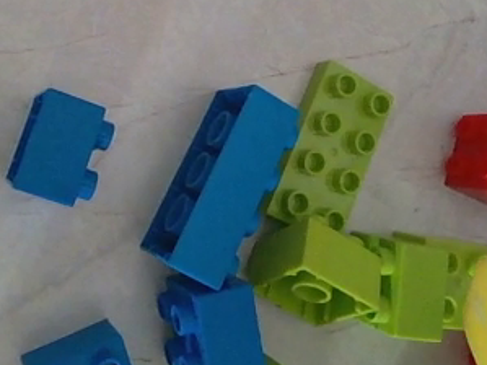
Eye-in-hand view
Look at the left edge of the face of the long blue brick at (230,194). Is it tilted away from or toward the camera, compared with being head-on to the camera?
toward
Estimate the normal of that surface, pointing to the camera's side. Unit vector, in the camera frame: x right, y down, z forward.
(0.40, 0.05, -0.92)
